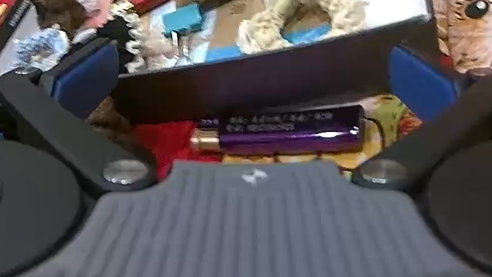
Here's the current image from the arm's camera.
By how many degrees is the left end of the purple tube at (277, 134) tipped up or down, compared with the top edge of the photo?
4 degrees down

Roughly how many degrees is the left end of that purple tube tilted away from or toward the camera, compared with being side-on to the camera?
22 degrees away

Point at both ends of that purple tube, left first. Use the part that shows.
(190, 137) and (364, 125)

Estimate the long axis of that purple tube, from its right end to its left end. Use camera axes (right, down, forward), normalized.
(-0.90, 0.04, 0.43)

